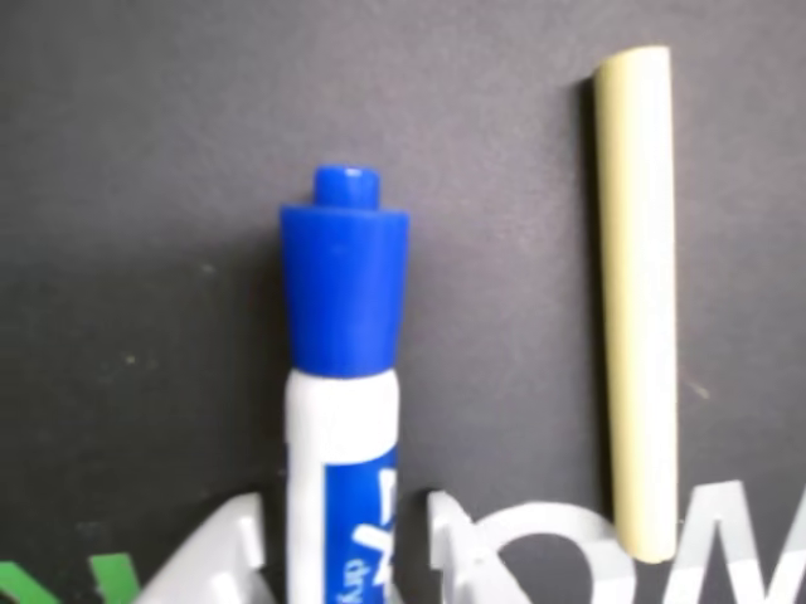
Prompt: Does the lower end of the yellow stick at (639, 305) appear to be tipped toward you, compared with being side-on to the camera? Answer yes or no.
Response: No.

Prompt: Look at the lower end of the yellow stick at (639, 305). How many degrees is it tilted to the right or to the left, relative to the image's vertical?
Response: 2 degrees to the right.

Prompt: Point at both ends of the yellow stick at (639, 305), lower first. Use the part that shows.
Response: (645, 562) and (630, 49)

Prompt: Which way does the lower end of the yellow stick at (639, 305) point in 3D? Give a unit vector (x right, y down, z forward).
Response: x=0.15, y=0.96, z=0.22

